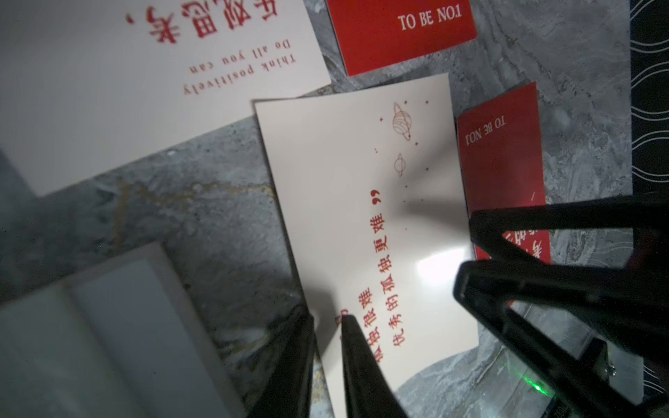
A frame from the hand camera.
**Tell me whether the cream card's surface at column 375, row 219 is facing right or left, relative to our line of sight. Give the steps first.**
Normal (right, down, forward): x=0.49, y=0.10, z=-0.87
Result: Right.

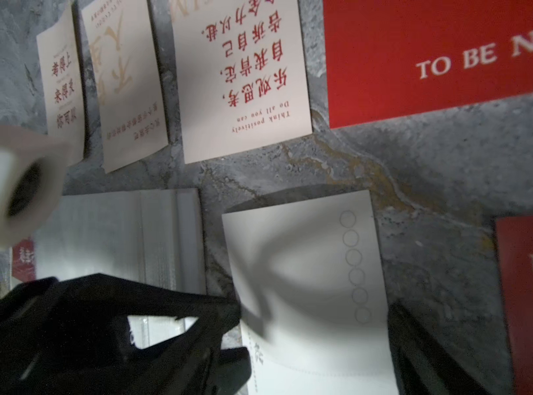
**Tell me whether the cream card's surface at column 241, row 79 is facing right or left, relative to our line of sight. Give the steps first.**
Normal (right, down, forward): x=-0.58, y=0.08, z=-0.81
Result: Left.

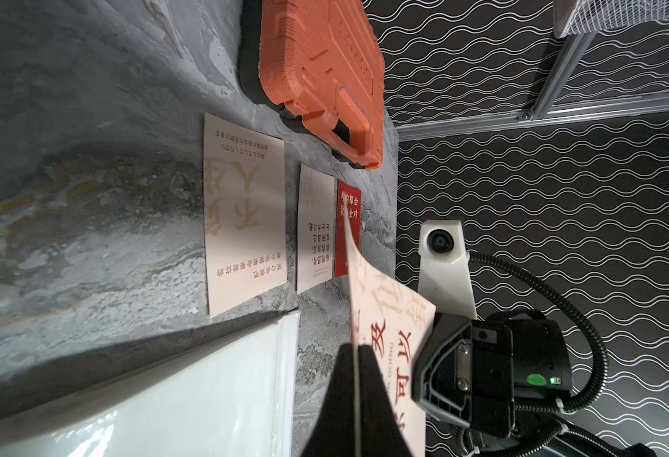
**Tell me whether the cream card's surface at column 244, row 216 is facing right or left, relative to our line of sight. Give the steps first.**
Normal (right, down, forward): x=0.90, y=0.01, z=-0.44
Result: Right.

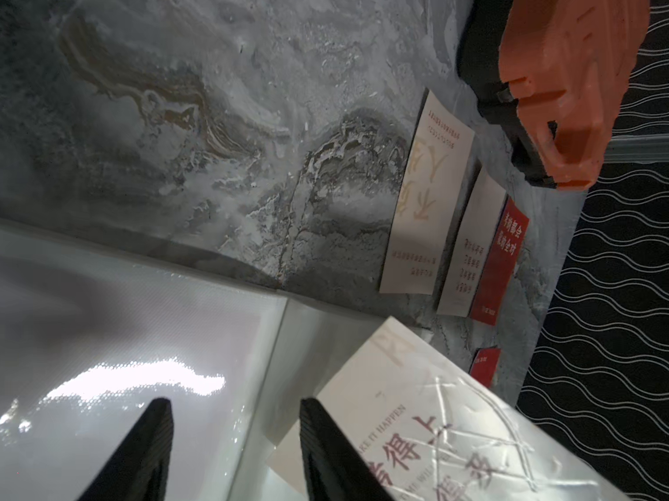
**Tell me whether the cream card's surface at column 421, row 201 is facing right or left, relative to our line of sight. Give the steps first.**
Normal (right, down, forward): x=0.77, y=0.20, z=-0.61
Result: Right.

